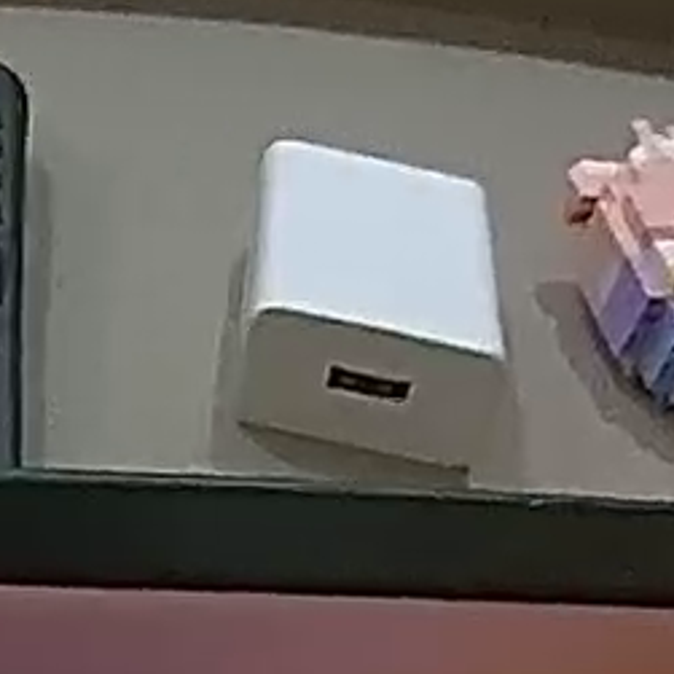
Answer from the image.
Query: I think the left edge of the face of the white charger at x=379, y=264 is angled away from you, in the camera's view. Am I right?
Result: No
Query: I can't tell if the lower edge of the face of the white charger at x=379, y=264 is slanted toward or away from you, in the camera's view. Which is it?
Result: Toward me
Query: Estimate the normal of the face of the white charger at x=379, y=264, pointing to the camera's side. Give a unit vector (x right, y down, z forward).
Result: x=0.22, y=-0.77, z=-0.59
